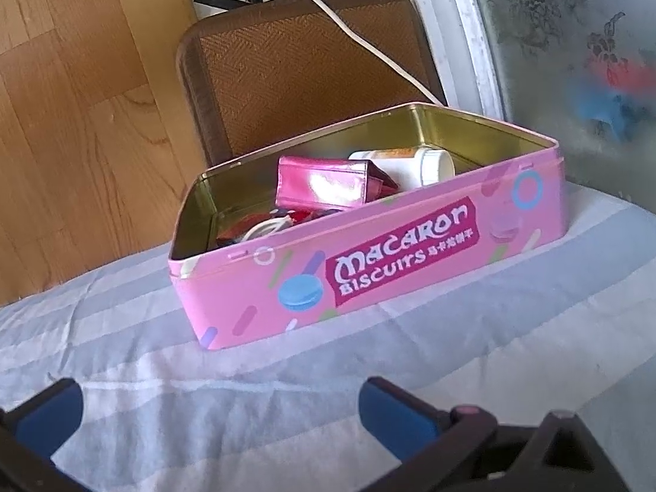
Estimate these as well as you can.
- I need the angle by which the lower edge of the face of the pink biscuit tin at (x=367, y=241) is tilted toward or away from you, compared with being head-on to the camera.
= away from me by 22 degrees
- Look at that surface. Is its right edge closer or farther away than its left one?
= farther away
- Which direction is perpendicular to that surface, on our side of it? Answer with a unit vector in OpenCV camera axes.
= x=0.19, y=0.37, z=-0.91
